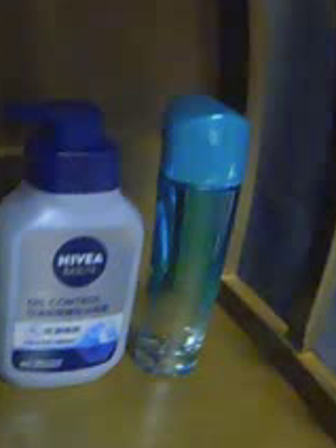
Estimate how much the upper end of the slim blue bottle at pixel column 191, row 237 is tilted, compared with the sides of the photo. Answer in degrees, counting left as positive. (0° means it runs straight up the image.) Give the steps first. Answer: Ends: upper column 207, row 98; lower column 158, row 375
Result: -10
